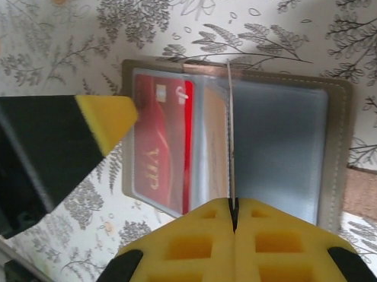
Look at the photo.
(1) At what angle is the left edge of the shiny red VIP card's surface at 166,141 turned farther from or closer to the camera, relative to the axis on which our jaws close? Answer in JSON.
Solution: {"direction": "farther", "degrees": 36}
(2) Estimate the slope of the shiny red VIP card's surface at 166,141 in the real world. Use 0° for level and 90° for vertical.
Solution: 2 degrees
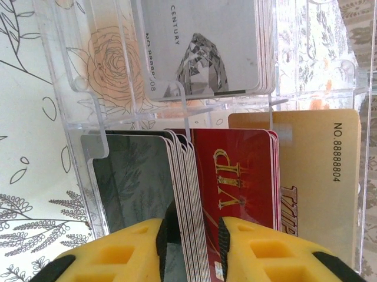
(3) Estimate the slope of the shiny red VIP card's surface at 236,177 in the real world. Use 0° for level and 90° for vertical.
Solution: 78 degrees
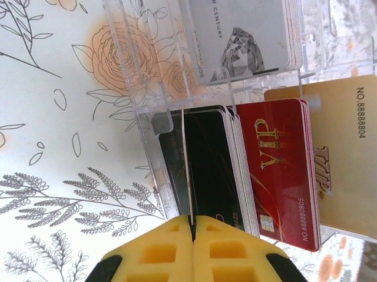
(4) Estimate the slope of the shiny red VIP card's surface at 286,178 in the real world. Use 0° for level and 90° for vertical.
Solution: 76 degrees
